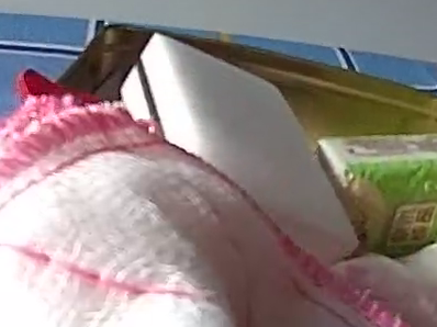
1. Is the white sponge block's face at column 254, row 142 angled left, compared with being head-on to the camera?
no
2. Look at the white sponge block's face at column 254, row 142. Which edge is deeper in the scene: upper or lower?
upper
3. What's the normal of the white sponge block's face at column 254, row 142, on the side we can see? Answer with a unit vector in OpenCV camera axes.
[0.55, -0.70, -0.46]
